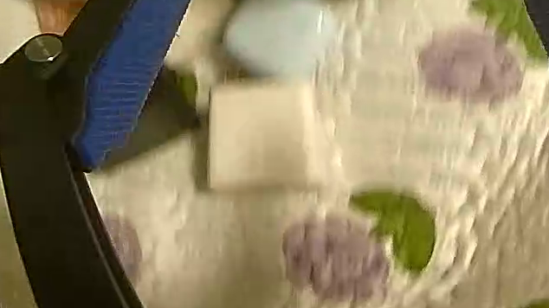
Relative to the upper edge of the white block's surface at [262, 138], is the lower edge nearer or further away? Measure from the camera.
nearer
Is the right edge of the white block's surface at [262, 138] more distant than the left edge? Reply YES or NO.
NO
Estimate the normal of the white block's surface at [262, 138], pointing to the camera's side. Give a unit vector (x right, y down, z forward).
x=-0.21, y=-0.23, z=-0.95
